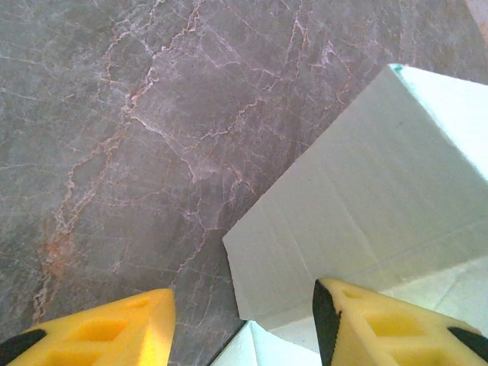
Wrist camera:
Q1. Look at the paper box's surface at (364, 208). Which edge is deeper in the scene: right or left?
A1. The left edge

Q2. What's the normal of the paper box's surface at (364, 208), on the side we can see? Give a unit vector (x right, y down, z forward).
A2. (-0.83, 0.05, -0.55)

